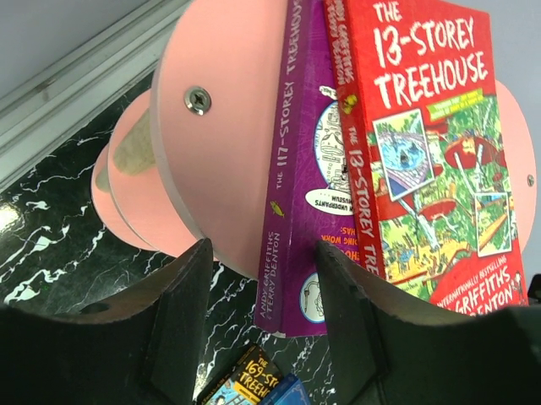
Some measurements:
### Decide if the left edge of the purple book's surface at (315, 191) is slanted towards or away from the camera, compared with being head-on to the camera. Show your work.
Normal (right, down, forward): (0.46, -0.06, -0.88)
Result: towards the camera

